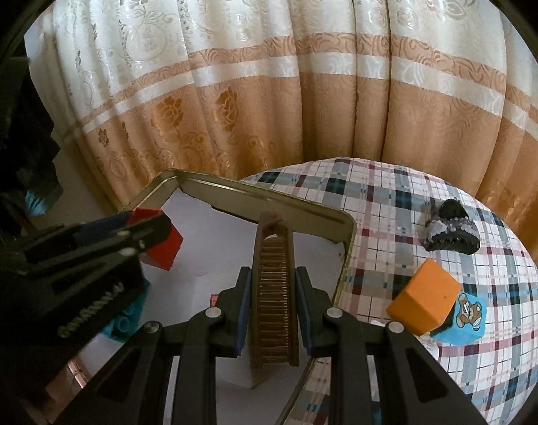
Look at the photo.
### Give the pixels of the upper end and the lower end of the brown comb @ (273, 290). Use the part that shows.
(273, 212) and (272, 368)

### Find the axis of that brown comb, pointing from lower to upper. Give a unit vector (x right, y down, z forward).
[0.02, -0.76, 0.65]

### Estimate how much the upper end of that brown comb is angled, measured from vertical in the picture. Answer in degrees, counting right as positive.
0

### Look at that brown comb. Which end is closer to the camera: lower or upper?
lower

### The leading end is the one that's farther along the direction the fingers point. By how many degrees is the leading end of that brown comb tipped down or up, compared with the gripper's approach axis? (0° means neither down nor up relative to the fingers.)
37° up

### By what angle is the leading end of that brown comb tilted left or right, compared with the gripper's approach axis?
1° right

